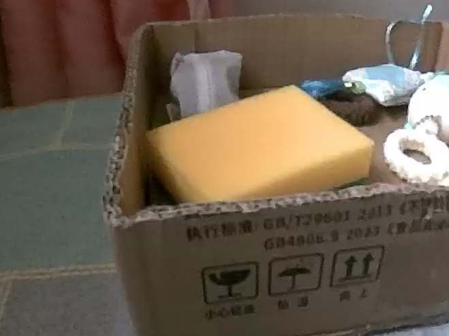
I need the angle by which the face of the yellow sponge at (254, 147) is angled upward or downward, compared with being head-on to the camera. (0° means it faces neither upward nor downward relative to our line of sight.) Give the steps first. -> Normal (right, down, forward): x=0.01, y=-0.78, z=-0.63
Result: 53° upward.
